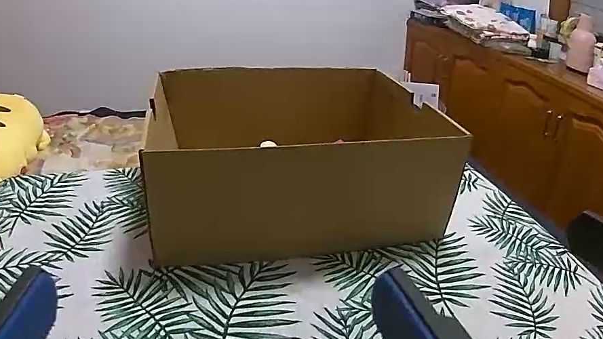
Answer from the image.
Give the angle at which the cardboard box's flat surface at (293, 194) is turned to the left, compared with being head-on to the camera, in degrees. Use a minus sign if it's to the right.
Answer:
-17
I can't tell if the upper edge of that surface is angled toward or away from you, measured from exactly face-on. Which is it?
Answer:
toward me
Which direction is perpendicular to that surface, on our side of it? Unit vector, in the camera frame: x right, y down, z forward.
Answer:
[0.26, 0.51, -0.82]
